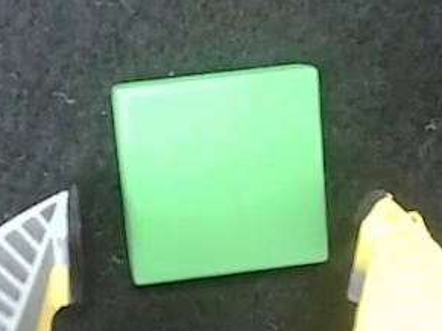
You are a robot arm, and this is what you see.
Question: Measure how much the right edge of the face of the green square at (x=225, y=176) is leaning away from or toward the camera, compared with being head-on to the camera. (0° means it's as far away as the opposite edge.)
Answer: 10 degrees away

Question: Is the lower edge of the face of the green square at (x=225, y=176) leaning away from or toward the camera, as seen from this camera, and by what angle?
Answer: 13 degrees away

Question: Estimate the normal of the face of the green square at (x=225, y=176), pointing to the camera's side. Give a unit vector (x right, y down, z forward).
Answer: x=0.17, y=0.20, z=-0.96

